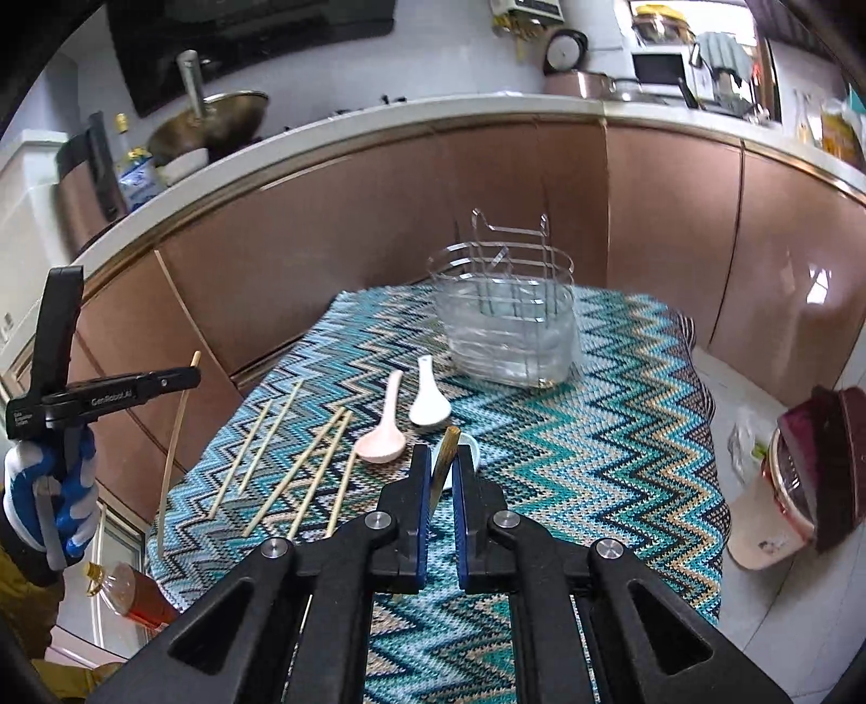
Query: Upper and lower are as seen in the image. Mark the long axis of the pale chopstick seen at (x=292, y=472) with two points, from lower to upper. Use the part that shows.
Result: (x=244, y=537) and (x=342, y=407)
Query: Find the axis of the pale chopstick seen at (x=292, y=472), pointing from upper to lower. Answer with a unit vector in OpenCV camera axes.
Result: [-0.45, 0.62, -0.64]
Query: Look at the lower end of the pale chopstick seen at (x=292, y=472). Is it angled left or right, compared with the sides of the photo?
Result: left
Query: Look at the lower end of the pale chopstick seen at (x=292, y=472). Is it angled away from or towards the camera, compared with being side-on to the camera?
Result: towards
